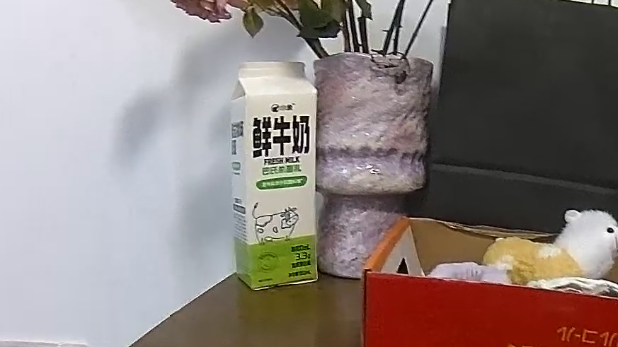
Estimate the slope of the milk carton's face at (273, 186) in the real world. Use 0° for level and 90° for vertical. 89 deg
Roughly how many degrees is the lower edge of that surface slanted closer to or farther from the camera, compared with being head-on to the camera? farther from the camera by 4 deg
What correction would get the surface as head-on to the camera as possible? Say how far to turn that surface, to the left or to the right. turn it to the left by 15 deg
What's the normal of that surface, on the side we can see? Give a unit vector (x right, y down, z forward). [0.33, 0.05, -0.94]
